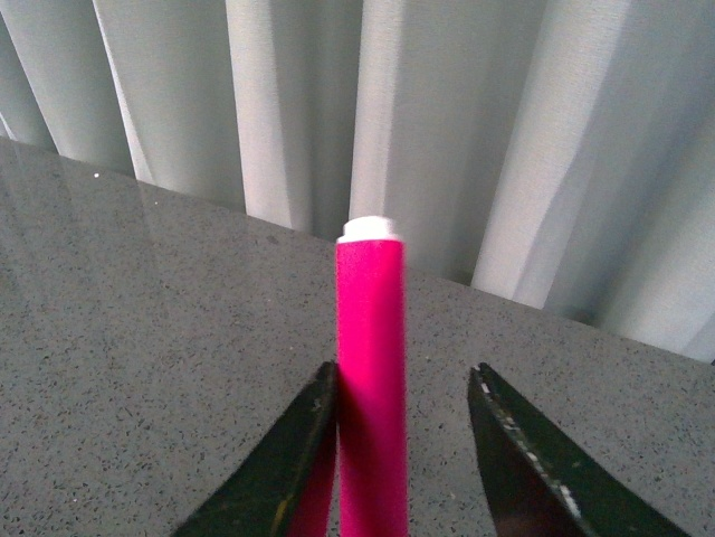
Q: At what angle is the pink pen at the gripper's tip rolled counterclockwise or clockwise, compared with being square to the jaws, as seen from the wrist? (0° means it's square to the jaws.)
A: CCW by 3°
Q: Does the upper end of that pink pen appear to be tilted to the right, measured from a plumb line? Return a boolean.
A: false
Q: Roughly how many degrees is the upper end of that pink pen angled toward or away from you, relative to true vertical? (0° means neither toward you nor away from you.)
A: away by 35°
